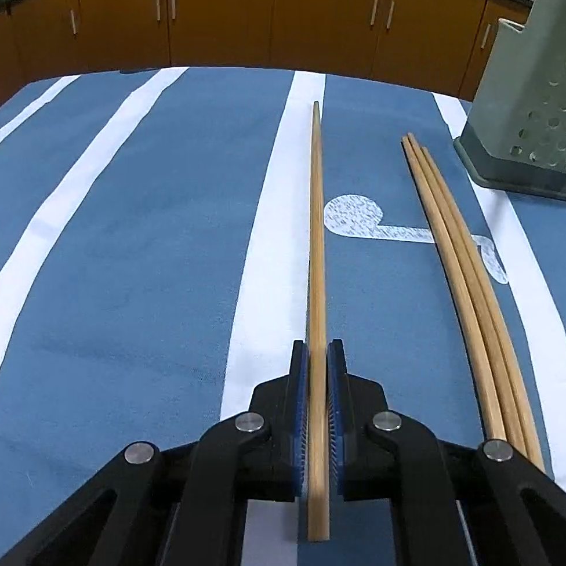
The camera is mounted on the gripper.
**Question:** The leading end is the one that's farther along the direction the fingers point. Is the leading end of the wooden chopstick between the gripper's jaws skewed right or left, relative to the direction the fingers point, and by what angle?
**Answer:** 0 degrees.

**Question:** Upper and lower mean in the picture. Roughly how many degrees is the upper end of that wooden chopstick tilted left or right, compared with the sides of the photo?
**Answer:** 1 degree left.

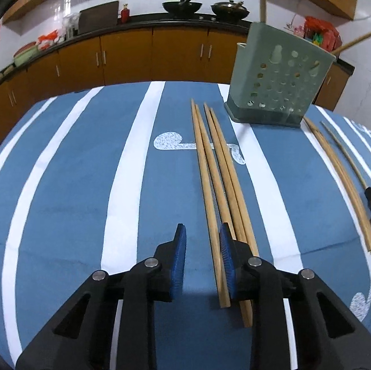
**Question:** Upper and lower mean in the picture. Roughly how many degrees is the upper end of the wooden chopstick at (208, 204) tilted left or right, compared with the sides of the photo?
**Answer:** 9 degrees left.

